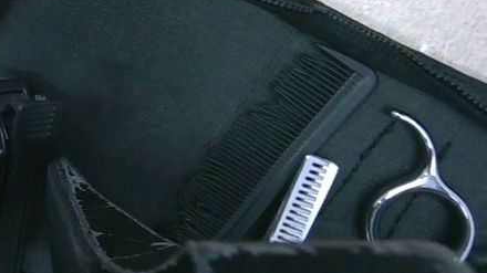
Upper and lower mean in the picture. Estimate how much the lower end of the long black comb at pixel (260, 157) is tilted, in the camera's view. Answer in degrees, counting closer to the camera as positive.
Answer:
-8
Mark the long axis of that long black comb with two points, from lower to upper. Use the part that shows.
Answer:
(177, 249) and (350, 56)
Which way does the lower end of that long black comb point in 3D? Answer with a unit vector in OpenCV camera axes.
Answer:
x=-0.62, y=0.77, z=0.12
